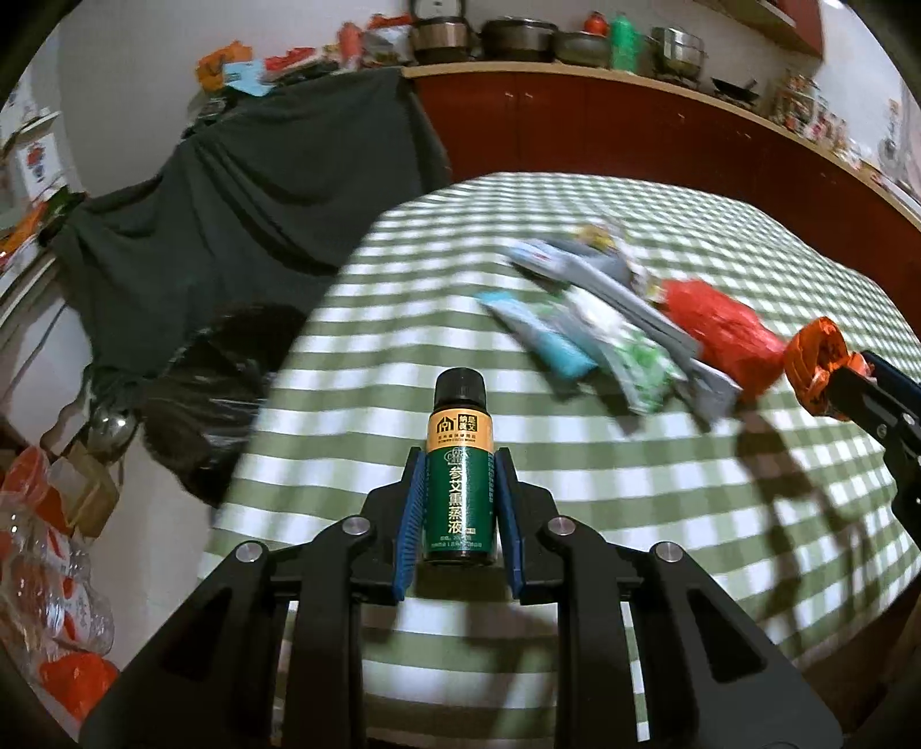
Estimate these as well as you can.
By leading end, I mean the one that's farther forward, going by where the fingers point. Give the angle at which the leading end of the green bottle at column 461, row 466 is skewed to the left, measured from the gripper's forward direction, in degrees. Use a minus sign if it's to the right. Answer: 0
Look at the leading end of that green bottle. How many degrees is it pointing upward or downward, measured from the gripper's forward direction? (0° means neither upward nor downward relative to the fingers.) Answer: 37° upward
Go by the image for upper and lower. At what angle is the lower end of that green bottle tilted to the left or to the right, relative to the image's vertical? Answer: 0°
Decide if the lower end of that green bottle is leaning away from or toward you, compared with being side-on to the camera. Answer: Toward me
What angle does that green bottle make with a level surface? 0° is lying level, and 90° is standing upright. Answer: 3°
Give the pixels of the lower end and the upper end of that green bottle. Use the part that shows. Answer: column 461, row 564 and column 461, row 367
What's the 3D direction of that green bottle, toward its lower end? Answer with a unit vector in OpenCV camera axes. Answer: x=0.00, y=0.79, z=-0.61
